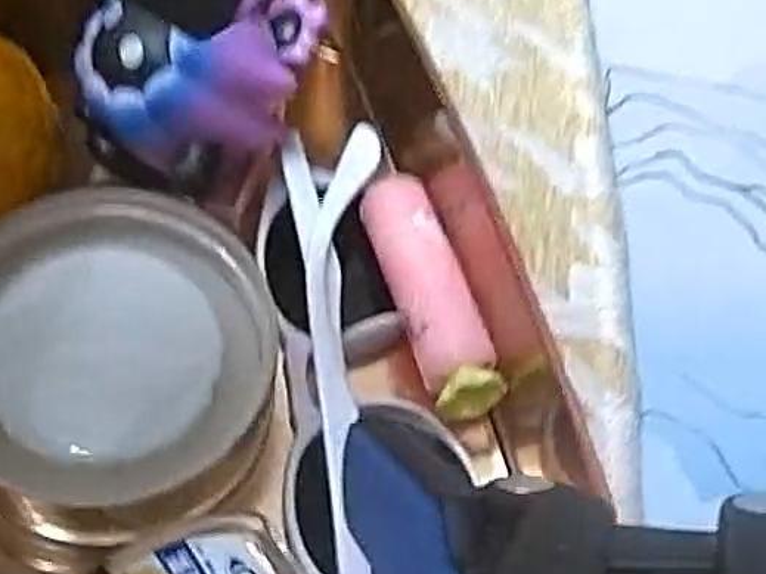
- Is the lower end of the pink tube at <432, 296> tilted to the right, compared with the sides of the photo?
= Yep
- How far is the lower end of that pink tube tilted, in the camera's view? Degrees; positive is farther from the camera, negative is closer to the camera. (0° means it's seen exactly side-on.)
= -28
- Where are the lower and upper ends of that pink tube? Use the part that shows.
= <478, 417> and <384, 176>
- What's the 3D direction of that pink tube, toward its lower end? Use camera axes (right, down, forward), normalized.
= (0.31, 0.82, -0.48)
